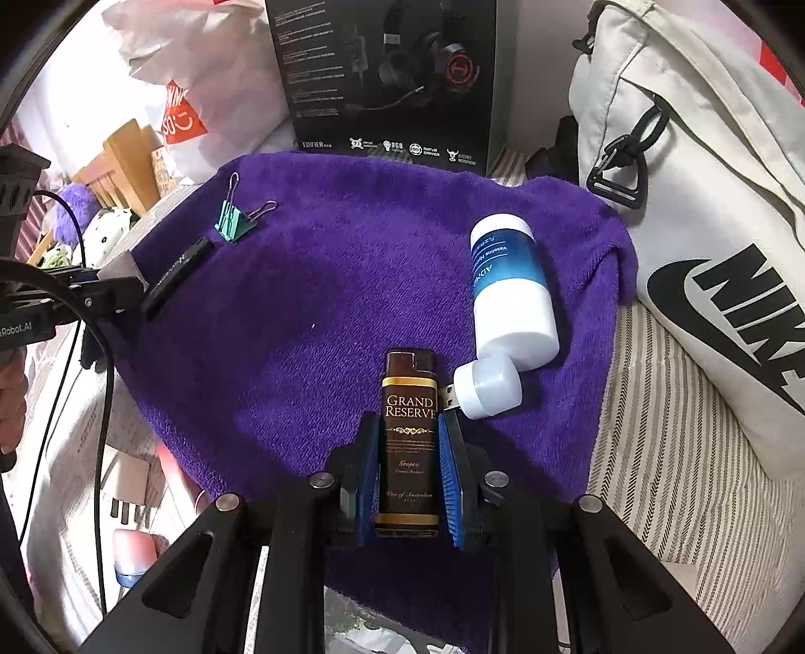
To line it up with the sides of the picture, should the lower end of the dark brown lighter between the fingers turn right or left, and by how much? turn it 1° left
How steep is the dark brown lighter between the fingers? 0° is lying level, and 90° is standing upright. 2°
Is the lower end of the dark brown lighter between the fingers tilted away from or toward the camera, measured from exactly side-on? toward
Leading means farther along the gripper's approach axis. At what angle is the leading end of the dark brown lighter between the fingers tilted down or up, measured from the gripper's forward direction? 42° up
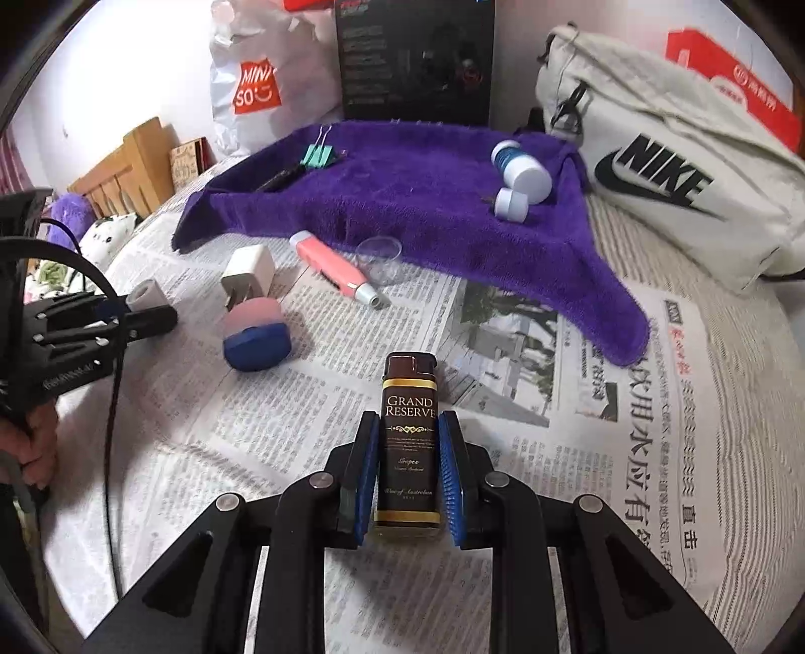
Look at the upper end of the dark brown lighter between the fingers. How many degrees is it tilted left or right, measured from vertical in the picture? 1° right
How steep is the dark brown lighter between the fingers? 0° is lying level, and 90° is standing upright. 2°
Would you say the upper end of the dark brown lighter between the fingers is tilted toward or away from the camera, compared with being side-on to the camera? away
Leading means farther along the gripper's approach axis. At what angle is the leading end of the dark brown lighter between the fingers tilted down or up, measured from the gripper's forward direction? 35° up
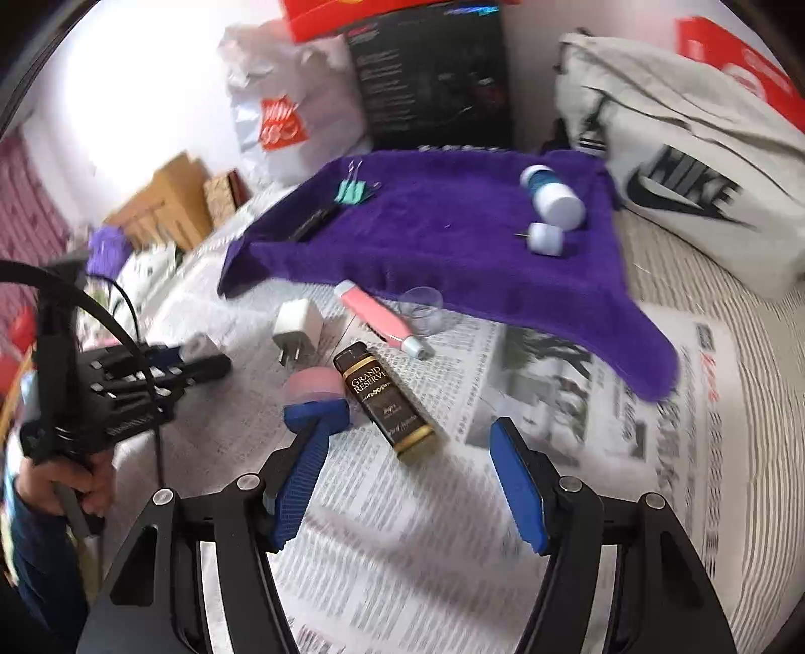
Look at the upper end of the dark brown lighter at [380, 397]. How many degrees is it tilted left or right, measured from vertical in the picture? 36° left
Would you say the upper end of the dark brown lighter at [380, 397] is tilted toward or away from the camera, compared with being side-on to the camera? away
